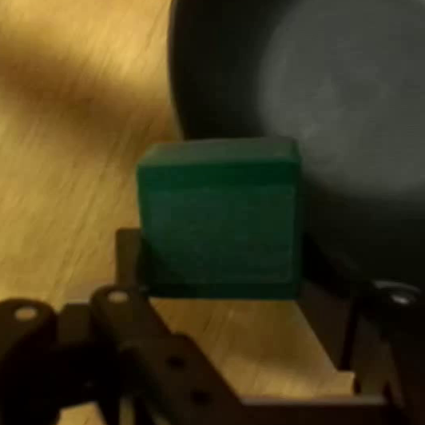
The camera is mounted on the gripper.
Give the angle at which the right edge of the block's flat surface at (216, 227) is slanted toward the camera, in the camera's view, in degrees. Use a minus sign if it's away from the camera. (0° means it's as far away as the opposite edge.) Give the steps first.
Normal (right, down, forward): [-0.03, 0.16, -0.99]
Result: 2
